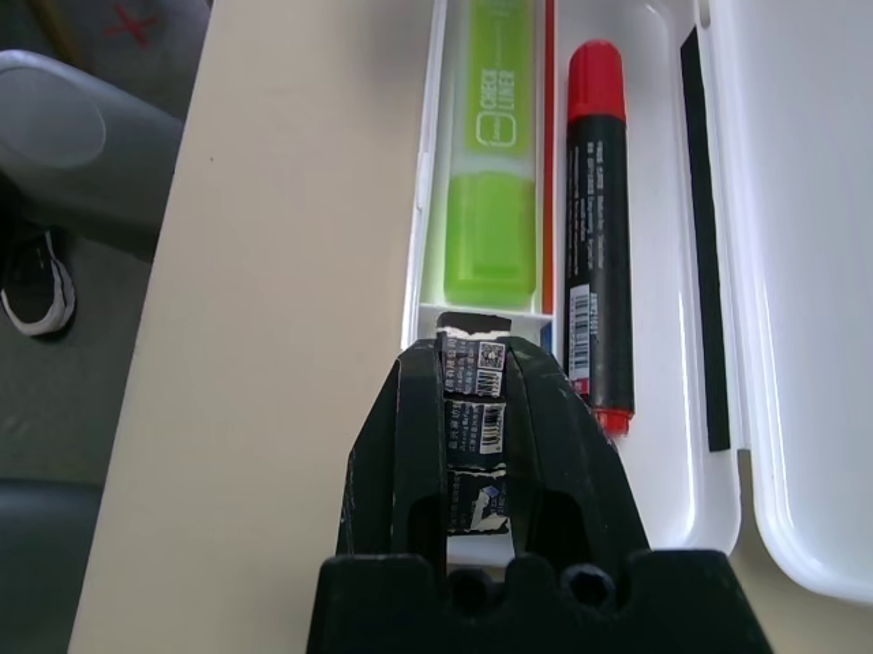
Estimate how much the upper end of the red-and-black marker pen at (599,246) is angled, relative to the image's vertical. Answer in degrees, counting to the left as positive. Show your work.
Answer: Ends: upper (594,40); lower (602,434)
Result: 1
